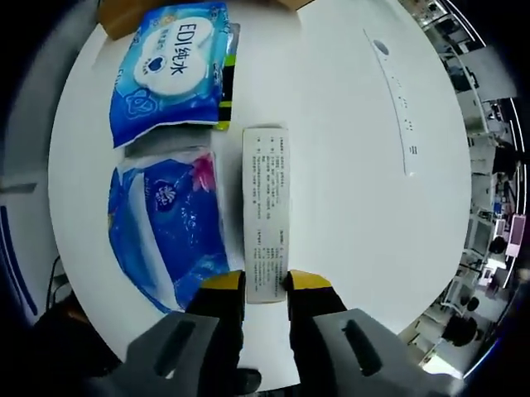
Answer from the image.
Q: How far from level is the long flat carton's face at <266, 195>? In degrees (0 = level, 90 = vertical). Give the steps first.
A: Normal (right, down, forward): (0.05, 0.11, -0.99)
Up: (0.17, 0.09, -0.98)
Result: 7 degrees.
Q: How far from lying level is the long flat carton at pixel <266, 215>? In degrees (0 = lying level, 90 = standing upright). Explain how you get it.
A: Ends: upper <266, 126>; lower <266, 304>
Axis, lower to upper (right, down, forward): (0.00, -1.00, -0.09)
Up: (0.17, 0.09, -0.98)
Result: 0 degrees.
